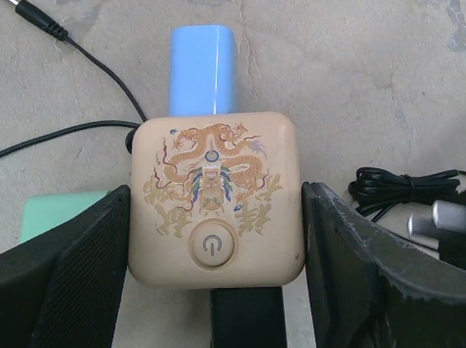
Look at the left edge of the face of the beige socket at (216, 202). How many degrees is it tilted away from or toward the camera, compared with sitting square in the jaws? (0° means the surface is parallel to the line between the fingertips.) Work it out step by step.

Normal (right, down, forward): (-0.09, -0.18, -0.98)
Line between the fingertips: (1.00, 0.01, -0.02)
Result: 4 degrees away

